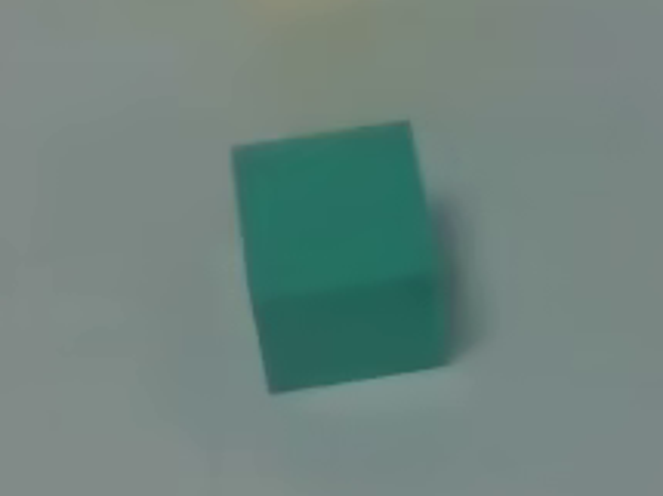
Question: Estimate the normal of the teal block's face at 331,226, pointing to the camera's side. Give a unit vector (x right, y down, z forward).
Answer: [-0.09, -0.54, -0.84]

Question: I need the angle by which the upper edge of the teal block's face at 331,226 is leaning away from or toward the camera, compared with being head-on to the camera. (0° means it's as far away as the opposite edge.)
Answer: 33° away

